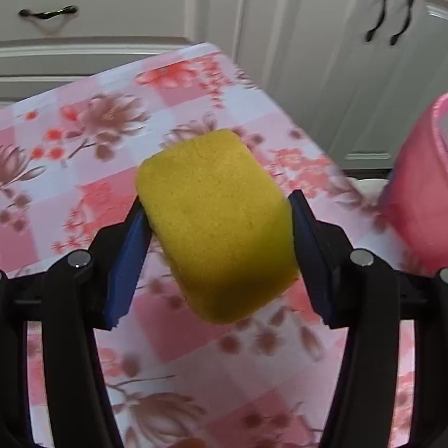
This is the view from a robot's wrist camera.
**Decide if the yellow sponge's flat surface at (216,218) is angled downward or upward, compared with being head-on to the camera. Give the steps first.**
Normal (right, down, forward): x=0.15, y=-0.26, z=-0.95
Result: upward

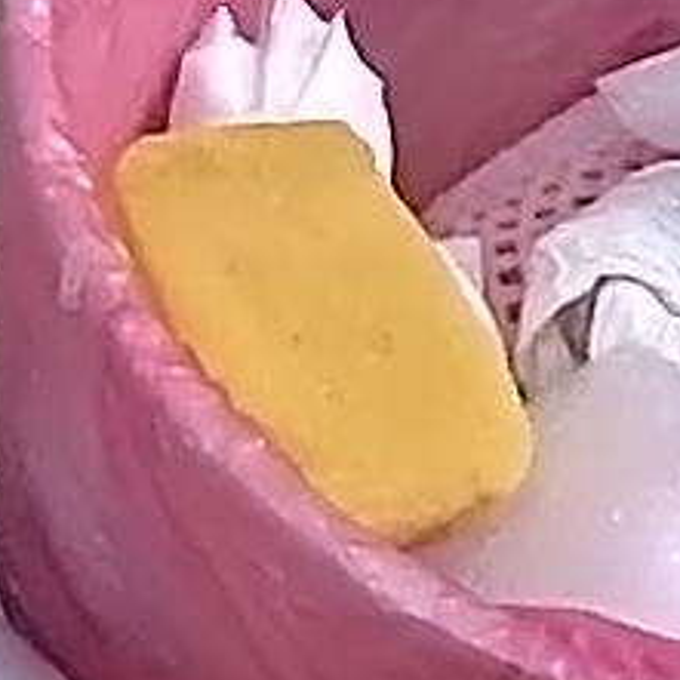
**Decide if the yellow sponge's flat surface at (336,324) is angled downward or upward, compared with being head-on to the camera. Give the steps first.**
Normal (right, down, forward): x=0.39, y=-0.54, z=-0.75
Result: upward

